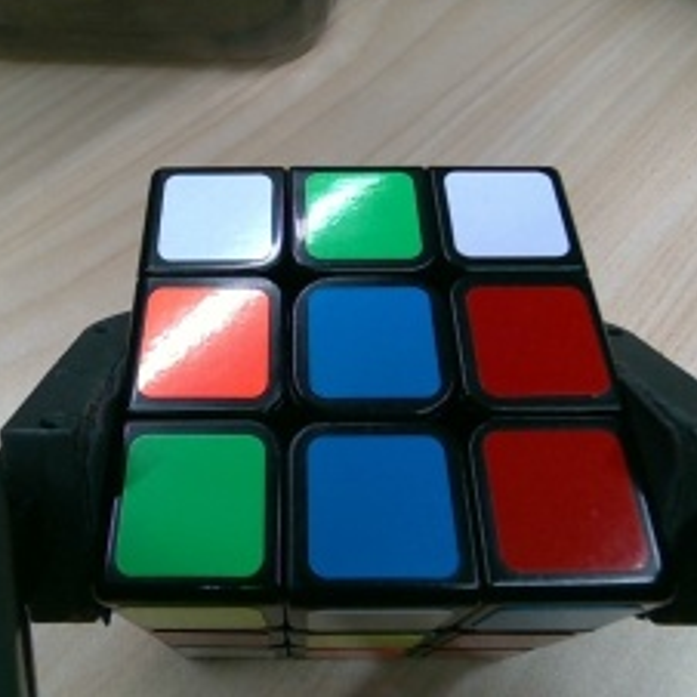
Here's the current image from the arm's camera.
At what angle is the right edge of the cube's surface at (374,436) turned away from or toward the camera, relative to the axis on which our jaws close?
toward the camera by 2°
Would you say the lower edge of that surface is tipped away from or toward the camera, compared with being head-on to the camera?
toward the camera
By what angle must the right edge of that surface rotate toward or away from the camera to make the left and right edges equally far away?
turn it toward the camera by 4°
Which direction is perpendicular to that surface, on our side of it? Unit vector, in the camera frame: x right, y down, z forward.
[0.03, -0.48, -0.88]
